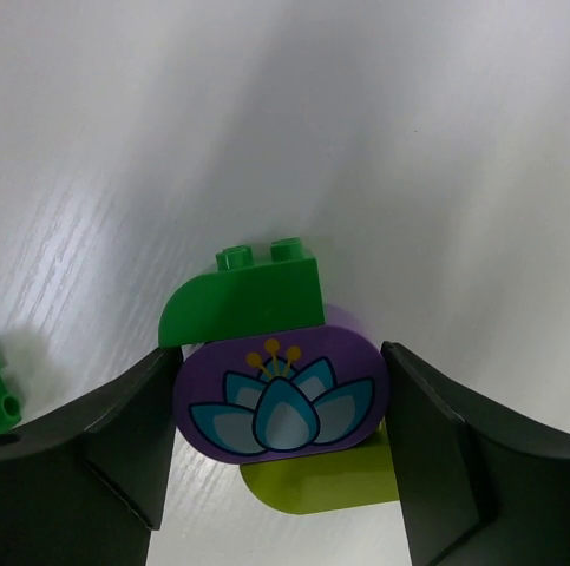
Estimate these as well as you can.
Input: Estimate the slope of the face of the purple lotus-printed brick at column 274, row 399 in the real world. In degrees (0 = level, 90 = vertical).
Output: 0°.
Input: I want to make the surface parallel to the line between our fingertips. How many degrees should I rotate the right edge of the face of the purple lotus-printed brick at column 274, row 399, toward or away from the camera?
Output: Turn it 1° toward the camera.
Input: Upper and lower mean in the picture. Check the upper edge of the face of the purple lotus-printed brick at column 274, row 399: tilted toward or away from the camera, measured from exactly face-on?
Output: Toward.
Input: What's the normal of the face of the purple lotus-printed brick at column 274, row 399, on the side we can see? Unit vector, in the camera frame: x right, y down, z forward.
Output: (0.02, 0.14, -0.99)
